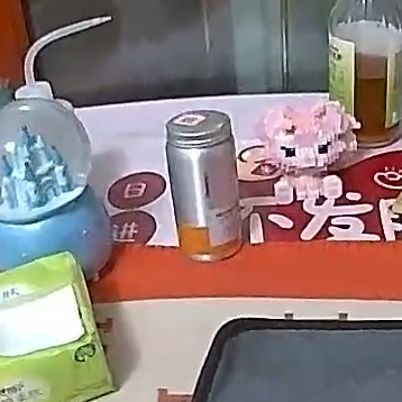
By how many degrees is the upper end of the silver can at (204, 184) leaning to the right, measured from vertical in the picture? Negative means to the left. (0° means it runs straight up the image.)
-6
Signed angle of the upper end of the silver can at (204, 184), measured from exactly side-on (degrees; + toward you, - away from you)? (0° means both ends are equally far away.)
24
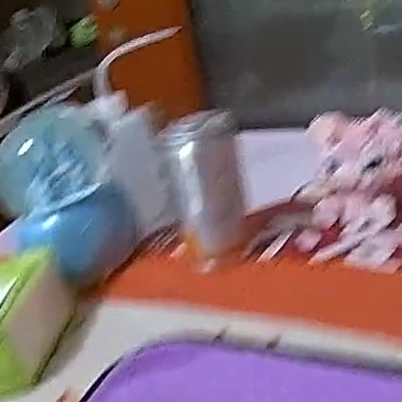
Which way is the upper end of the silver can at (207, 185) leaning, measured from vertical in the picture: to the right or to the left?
left
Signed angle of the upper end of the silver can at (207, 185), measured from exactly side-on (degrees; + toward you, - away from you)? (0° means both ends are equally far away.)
12
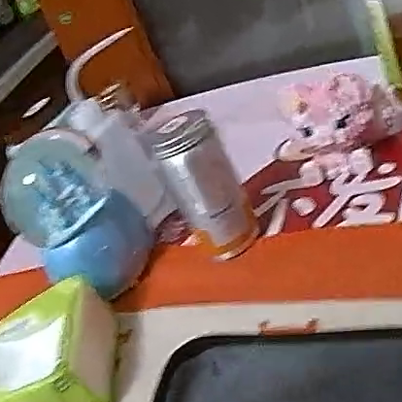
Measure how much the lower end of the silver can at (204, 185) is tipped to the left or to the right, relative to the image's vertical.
26 degrees right
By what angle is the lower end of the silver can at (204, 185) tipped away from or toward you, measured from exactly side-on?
21 degrees away
